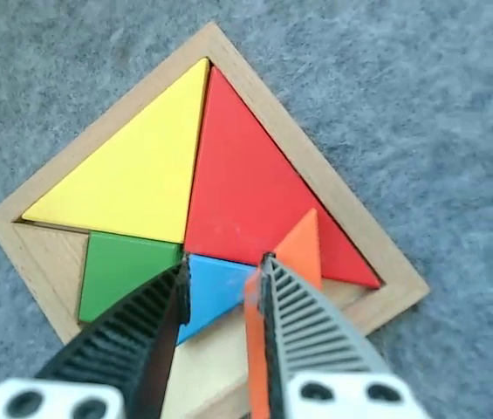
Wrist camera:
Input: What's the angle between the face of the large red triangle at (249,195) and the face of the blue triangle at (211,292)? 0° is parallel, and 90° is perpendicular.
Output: 2 degrees
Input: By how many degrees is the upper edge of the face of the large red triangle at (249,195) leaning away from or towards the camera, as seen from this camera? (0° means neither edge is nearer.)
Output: 2 degrees away
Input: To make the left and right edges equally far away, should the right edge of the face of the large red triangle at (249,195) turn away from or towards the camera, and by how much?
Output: turn it 7 degrees away from the camera
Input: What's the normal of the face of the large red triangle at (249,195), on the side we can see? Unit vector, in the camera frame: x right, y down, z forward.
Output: (-0.12, 0.00, -0.99)
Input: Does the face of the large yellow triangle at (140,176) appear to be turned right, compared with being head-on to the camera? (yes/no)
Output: no
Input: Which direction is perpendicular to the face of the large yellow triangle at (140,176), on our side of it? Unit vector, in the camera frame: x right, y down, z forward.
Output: (-0.13, 0.01, -0.99)
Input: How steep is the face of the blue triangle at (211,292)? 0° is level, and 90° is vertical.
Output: 2 degrees
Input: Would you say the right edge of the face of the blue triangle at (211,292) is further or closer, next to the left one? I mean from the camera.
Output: closer
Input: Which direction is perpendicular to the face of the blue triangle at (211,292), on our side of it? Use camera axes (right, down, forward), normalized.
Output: (-0.10, 0.02, -1.00)
